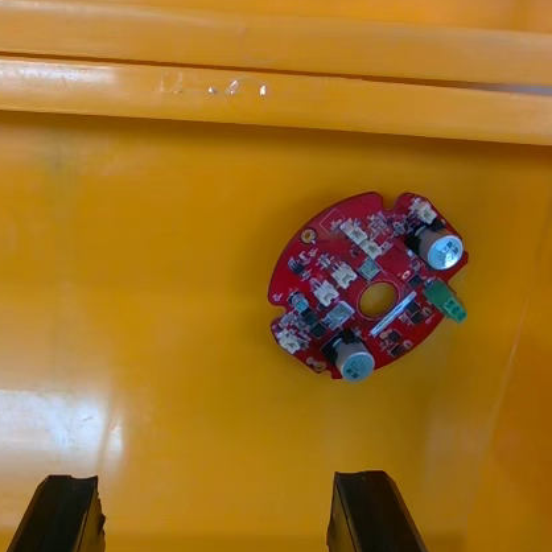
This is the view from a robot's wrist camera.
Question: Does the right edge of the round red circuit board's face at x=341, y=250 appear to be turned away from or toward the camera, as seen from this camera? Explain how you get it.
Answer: Normal (right, down, forward): [0.23, 0.42, -0.88]
Result: Away from the camera.

